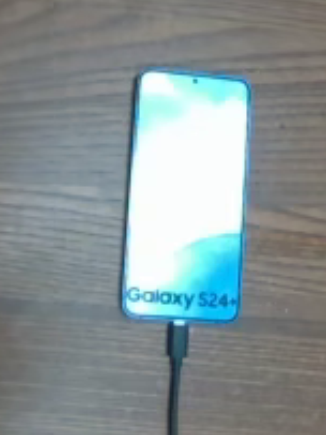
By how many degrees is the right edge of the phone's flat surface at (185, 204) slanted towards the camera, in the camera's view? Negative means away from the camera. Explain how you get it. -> Normal (right, down, forward): [0.23, -0.05, -0.97]
Result: -15
